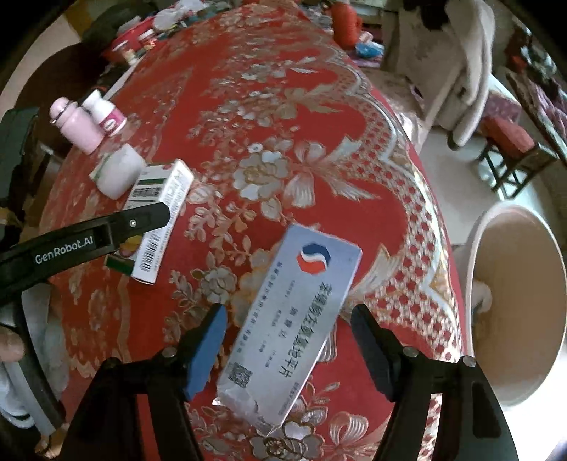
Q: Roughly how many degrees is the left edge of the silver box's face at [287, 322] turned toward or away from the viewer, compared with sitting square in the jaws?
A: away from the viewer by 13°
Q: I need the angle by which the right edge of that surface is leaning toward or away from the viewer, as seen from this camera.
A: toward the viewer by 12°
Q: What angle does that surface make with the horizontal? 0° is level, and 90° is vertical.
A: 2°
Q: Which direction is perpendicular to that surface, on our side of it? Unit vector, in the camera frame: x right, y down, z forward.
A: [-0.22, -0.39, -0.89]
